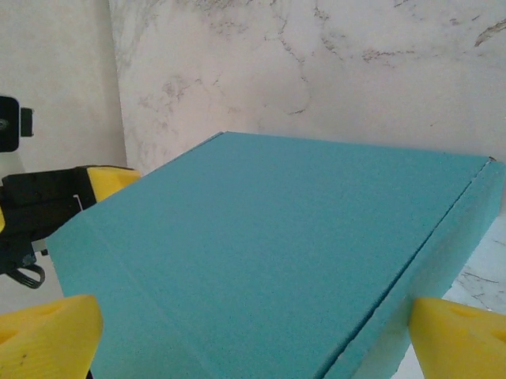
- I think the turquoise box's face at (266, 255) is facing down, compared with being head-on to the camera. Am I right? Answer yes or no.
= No
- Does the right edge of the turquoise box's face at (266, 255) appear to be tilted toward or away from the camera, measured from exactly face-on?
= Toward
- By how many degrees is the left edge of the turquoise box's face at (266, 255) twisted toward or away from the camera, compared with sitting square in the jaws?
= 16° away
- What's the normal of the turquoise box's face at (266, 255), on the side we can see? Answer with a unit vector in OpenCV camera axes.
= (-0.27, -0.84, -0.47)
